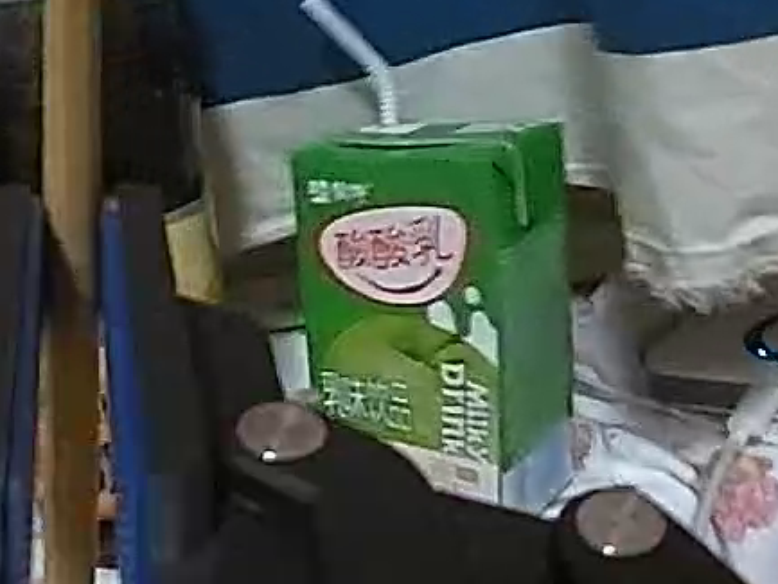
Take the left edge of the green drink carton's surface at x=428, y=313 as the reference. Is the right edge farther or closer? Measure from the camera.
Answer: Closer.
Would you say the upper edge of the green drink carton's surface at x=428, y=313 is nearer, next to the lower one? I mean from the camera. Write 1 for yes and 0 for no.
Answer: 1
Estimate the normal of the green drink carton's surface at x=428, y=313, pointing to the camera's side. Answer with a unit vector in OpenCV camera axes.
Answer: x=-0.58, y=0.29, z=-0.76
